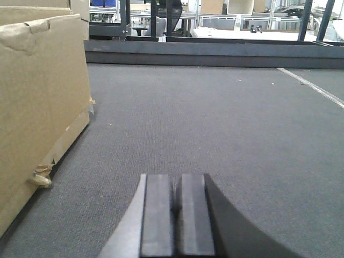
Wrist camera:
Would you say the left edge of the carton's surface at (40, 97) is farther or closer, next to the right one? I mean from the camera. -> closer
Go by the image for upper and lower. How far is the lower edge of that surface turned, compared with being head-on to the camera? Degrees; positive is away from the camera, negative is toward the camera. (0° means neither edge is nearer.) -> 4
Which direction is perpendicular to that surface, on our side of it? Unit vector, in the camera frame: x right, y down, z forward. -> [1.00, 0.05, 0.00]
